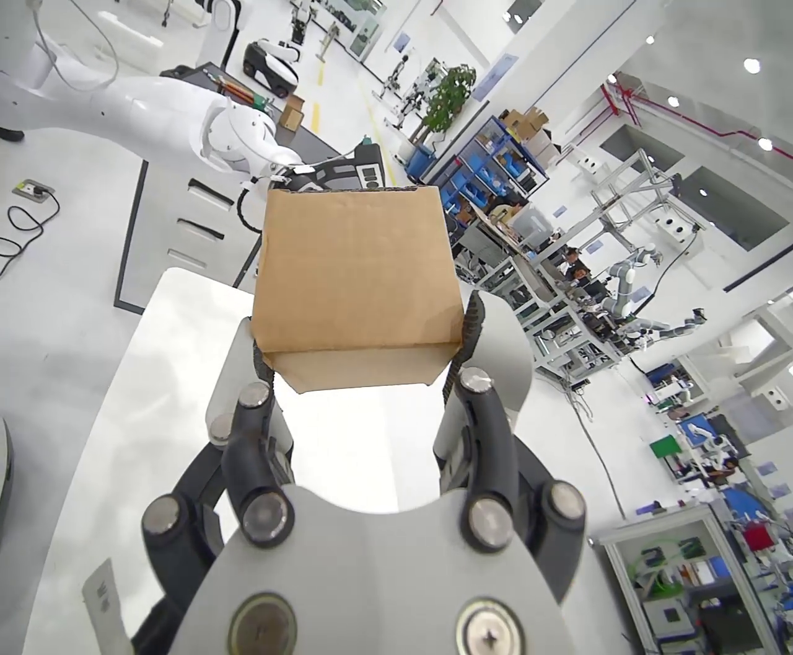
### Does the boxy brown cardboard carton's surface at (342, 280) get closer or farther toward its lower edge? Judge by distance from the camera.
Closer.

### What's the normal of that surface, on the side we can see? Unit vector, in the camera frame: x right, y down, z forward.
(0.09, -0.34, -0.93)

